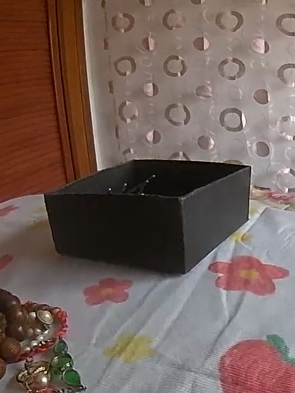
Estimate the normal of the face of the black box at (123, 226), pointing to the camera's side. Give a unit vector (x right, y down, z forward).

[-0.54, 0.27, -0.79]

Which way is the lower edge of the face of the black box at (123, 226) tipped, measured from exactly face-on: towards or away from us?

Away

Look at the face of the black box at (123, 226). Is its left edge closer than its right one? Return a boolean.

False

